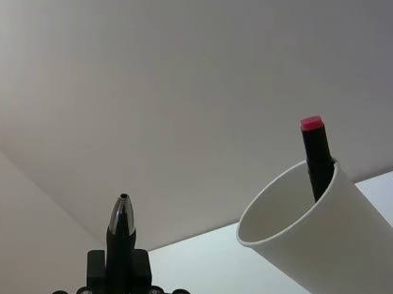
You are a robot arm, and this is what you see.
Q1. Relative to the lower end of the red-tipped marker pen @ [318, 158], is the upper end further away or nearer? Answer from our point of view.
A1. Nearer.

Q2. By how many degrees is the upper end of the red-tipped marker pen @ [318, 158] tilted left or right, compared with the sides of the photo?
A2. 9 degrees left.

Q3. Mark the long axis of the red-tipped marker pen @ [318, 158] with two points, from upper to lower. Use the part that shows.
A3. [311, 116] and [325, 199]

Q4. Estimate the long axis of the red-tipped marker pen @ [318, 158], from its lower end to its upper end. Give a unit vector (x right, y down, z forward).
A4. x=-0.25, y=-0.93, z=-0.28

